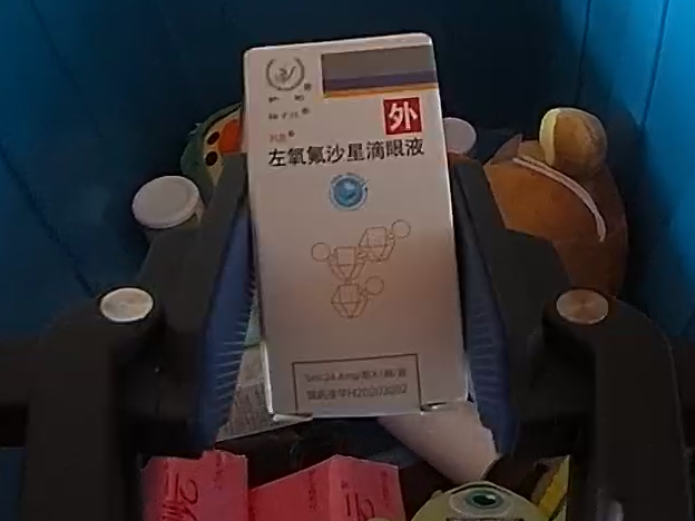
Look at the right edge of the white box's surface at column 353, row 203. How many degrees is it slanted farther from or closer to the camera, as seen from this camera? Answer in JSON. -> {"direction": "closer", "degrees": 3}
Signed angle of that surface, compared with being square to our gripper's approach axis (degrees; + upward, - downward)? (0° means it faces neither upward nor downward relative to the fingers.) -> 33
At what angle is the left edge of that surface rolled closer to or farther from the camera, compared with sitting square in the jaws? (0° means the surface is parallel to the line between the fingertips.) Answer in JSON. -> {"direction": "farther", "degrees": 4}
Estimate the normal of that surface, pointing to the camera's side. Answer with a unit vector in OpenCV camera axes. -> (-0.06, 0.07, -1.00)
